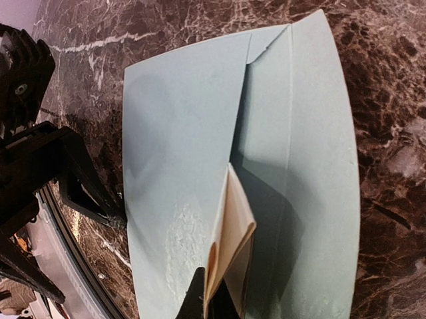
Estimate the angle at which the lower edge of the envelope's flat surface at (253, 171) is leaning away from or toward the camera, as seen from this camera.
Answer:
7 degrees away
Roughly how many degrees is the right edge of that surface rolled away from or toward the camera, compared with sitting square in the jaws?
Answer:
37 degrees toward
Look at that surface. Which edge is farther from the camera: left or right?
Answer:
left
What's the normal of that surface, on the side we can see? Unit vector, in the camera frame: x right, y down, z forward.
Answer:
(-0.59, 0.07, -0.80)
